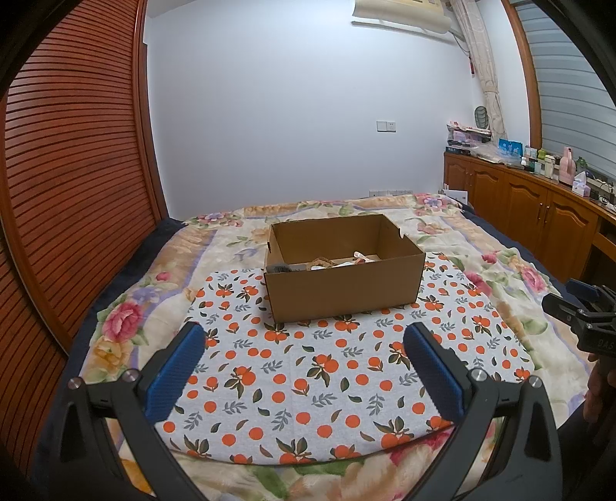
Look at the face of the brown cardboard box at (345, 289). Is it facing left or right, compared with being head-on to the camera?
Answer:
Right
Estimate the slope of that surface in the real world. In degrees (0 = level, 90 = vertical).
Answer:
87 deg
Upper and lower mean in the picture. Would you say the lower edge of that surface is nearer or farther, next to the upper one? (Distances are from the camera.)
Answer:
Farther
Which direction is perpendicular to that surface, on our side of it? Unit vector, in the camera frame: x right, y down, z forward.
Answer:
[0.11, 0.49, -0.87]
